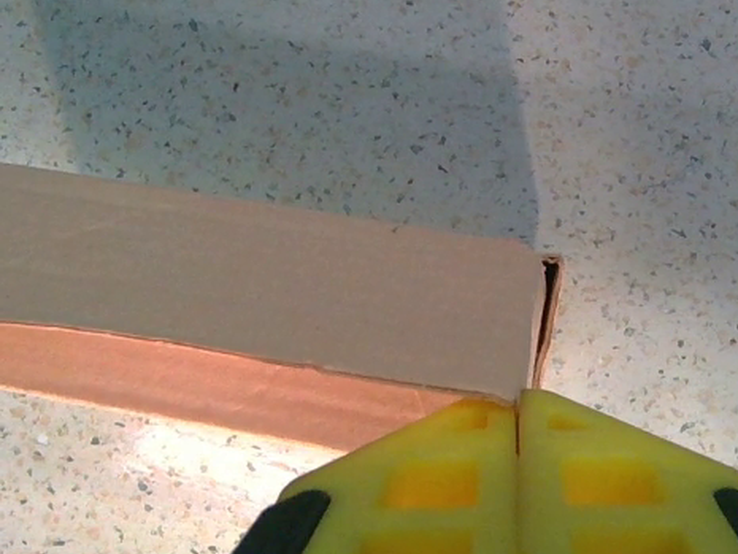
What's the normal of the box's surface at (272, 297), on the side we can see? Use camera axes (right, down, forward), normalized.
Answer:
x=-0.13, y=-0.62, z=-0.77
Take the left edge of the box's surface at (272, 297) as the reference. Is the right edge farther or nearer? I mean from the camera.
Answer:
Nearer
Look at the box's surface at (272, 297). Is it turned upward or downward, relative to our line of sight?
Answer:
Up
